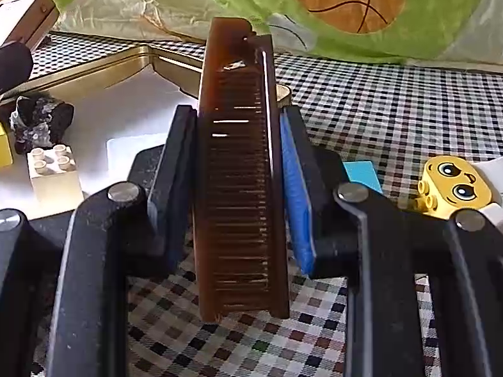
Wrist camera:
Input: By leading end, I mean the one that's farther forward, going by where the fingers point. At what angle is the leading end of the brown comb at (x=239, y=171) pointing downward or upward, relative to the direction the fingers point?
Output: upward by 36 deg
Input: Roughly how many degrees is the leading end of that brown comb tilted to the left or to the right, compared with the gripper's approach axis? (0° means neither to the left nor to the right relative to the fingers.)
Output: to the left by 2 deg
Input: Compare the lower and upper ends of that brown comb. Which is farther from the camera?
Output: the upper end
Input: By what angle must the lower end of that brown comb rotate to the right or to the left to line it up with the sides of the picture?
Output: turn it to the left by 2 deg
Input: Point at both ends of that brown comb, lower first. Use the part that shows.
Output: (x=244, y=321) and (x=233, y=17)
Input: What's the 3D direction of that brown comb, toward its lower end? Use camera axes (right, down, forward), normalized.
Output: [0.05, 0.97, -0.24]
